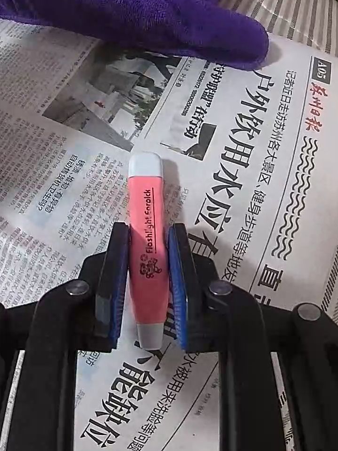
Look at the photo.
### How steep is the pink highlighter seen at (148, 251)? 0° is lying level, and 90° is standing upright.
2 degrees

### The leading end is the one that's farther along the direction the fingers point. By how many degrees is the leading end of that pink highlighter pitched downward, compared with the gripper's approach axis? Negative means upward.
-50

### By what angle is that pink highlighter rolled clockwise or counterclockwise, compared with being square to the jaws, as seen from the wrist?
2 degrees CCW

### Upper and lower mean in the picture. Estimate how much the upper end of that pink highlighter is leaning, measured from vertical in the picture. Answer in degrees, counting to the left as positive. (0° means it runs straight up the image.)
2

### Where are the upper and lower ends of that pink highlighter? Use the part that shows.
(145, 152) and (151, 349)

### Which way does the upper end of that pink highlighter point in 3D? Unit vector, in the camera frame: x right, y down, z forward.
[-0.05, -0.98, 0.20]

